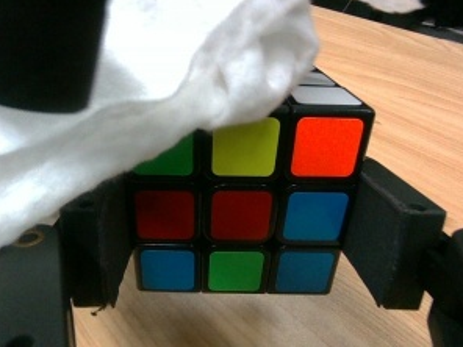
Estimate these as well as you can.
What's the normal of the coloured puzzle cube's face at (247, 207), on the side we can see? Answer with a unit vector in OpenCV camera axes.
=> [0.08, 0.41, -0.91]
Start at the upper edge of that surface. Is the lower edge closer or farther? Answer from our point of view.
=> Farther.
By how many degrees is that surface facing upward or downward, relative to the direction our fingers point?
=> 5° down.
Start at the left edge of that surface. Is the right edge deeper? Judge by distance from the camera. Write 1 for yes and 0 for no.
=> 1
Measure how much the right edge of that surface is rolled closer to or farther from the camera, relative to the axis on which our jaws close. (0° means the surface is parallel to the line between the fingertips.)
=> 0°.
